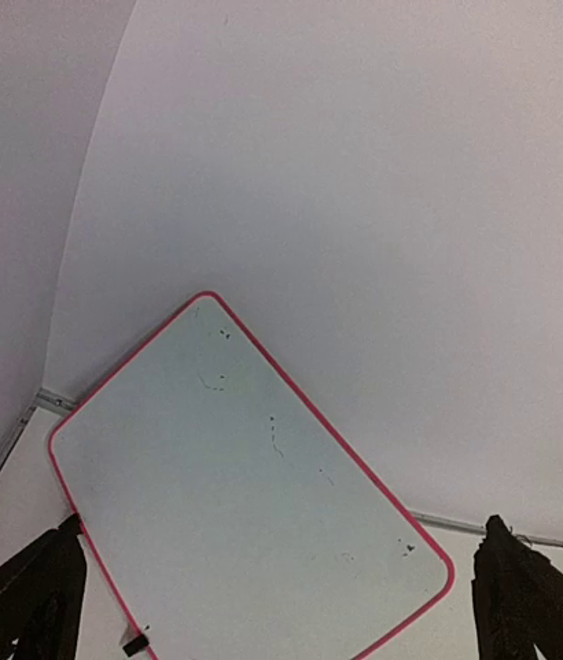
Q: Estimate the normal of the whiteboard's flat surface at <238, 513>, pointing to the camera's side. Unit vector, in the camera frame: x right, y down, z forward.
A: (-0.37, -0.37, -0.85)
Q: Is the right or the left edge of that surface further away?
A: left
